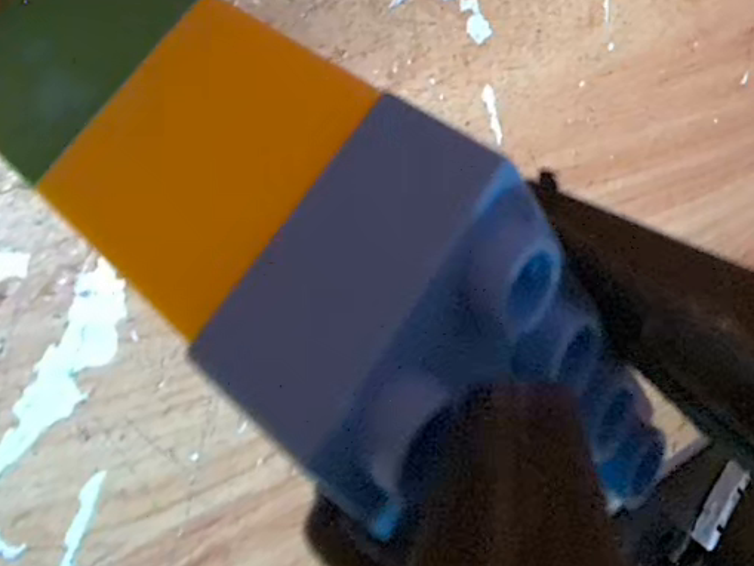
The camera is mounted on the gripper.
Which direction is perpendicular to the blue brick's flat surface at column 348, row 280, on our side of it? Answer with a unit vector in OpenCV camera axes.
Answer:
[-0.44, -0.38, -0.81]
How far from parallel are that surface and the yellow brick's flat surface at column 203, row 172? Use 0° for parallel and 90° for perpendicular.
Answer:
1 degree
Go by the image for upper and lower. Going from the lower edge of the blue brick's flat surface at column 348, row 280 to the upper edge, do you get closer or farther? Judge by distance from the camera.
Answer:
farther
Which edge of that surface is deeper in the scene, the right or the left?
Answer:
the left edge
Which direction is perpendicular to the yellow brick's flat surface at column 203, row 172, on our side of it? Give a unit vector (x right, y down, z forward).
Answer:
[-0.46, -0.37, -0.81]
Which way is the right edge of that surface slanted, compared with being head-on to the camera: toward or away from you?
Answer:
toward me
